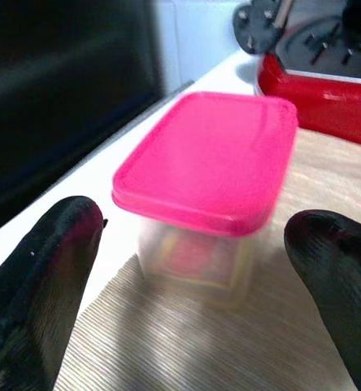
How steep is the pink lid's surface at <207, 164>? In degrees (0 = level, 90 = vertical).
1 degree

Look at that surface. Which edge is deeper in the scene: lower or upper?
Upper

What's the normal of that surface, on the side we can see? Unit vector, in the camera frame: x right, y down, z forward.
x=-0.11, y=-0.74, z=-0.66

